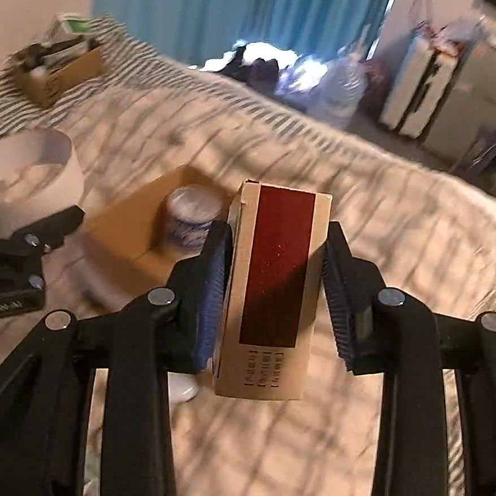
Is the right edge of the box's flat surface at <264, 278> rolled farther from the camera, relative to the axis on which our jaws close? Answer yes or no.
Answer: Yes
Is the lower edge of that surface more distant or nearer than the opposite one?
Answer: More distant
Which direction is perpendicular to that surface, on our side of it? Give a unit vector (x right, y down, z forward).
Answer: (0.08, 0.08, -0.99)
